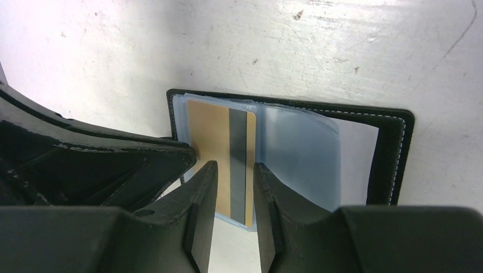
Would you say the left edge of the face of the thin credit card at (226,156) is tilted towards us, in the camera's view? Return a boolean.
False
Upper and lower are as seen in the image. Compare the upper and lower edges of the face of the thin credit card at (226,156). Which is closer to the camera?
Upper
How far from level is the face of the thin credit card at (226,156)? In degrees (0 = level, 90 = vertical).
3 degrees
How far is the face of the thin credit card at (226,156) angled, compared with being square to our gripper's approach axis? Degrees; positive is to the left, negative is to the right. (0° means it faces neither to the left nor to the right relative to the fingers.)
34
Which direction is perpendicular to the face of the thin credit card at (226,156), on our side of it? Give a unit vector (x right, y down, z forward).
x=-0.50, y=0.34, z=-0.80
